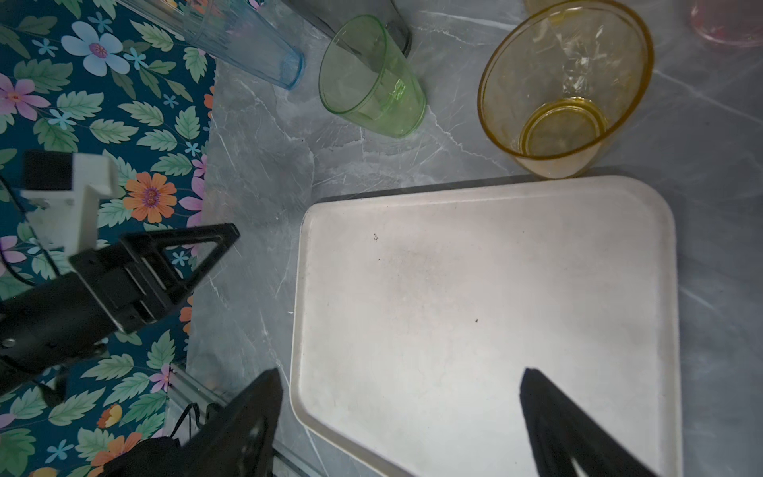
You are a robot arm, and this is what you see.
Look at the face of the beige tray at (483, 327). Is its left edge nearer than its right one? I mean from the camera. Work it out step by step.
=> Normal (right, down, forward): [-0.60, -0.06, -0.79]
Result: No.
